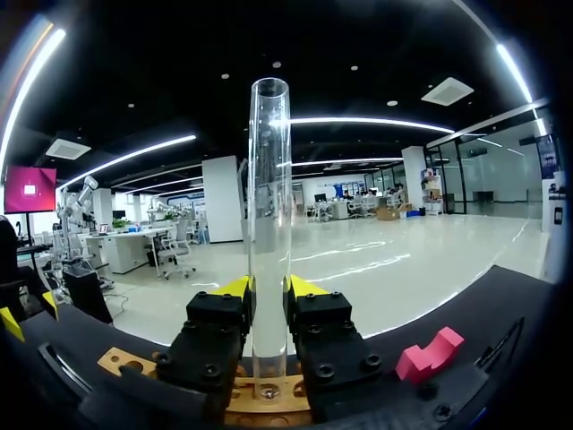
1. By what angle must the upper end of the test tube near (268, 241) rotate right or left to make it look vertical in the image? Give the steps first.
Ends: upper (270, 78); lower (270, 400)
Result: 0°.
